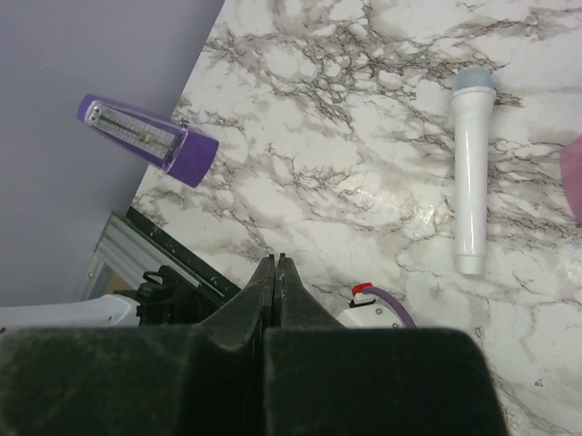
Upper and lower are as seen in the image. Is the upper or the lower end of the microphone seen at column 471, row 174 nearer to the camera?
The lower end.

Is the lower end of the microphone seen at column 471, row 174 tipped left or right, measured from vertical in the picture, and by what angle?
Left by 1 degree.

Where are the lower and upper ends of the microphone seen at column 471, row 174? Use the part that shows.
column 468, row 274 and column 473, row 67

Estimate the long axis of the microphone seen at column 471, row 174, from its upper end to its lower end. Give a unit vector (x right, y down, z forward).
[-0.06, 0.99, -0.08]

